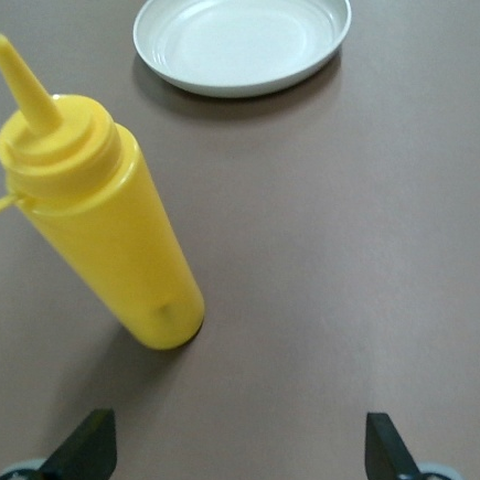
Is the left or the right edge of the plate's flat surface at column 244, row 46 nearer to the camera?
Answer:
Right
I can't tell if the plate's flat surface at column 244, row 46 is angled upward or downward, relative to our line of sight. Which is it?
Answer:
Up
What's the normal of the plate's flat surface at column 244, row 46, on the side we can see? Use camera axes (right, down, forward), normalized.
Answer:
x=-0.12, y=-0.55, z=-0.82
